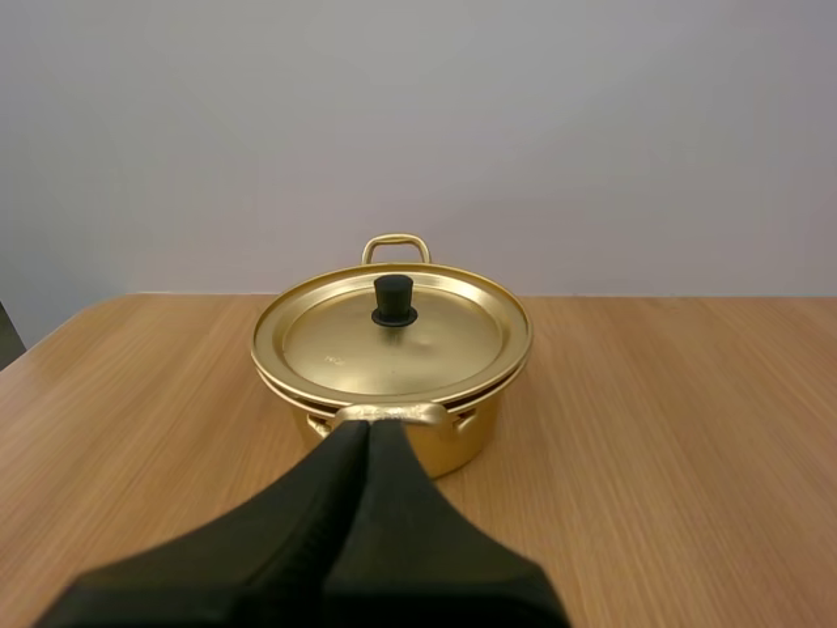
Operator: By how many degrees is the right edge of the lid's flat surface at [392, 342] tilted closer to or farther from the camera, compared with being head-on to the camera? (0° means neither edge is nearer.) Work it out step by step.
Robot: Normal (right, down, forward): (0.01, -0.89, -0.46)
Result: closer by 2°
